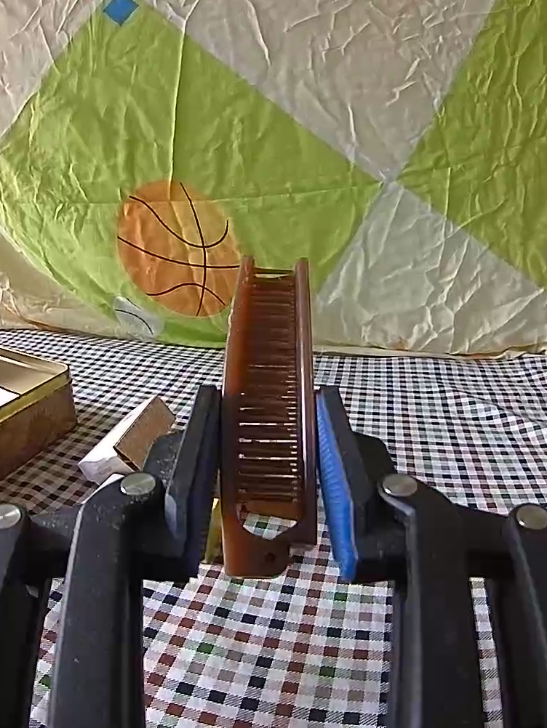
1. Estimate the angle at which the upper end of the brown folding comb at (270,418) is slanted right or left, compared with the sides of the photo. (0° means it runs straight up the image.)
2 degrees right.
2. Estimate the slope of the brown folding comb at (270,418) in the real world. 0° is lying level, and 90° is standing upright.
41 degrees.
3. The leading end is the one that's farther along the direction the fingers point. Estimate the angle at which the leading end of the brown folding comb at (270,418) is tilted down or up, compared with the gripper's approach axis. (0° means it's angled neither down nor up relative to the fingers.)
38 degrees up.
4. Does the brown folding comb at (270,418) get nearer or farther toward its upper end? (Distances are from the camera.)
Farther.
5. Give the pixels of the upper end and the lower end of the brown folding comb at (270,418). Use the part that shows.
(276,257) and (263,577)
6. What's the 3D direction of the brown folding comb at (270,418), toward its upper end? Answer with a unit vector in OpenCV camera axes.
x=0.03, y=-0.89, z=0.46
